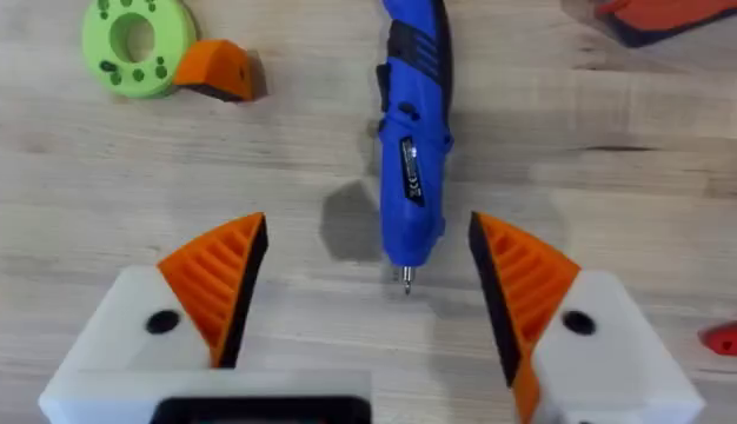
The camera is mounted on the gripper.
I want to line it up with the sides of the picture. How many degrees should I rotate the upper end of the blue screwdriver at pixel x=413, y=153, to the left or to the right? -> turn it 2 degrees left
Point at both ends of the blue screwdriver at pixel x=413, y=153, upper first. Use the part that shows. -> x=417, y=0 and x=408, y=293
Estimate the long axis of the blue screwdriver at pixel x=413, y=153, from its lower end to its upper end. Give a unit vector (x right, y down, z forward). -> (0.02, -1.00, -0.10)
